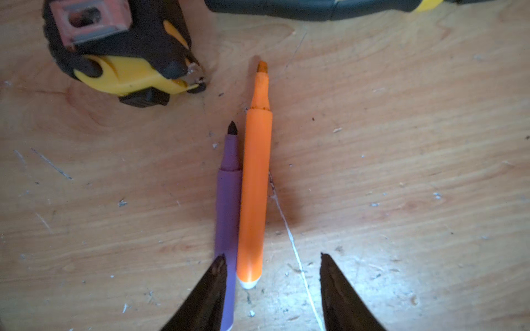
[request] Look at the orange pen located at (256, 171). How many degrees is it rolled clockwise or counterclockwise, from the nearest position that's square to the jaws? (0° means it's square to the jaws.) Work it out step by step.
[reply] Ends: upper (263, 61); lower (249, 289)
Axis, lower to upper (right, down, forward): [0.07, -0.99, -0.08]
Fingers: [0.01, -0.48, 0.88]
Result: 4 degrees clockwise
